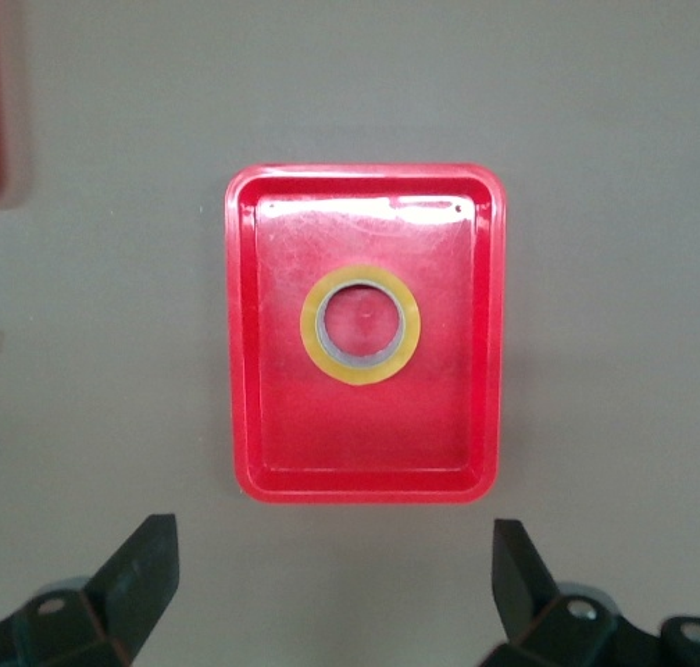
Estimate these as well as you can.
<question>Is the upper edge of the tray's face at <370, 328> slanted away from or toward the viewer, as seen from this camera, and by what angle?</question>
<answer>7° toward the viewer</answer>
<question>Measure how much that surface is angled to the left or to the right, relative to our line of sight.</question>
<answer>1° to the left</answer>
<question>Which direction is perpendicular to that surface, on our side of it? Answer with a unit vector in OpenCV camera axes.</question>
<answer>x=-0.05, y=0.14, z=-0.99</answer>
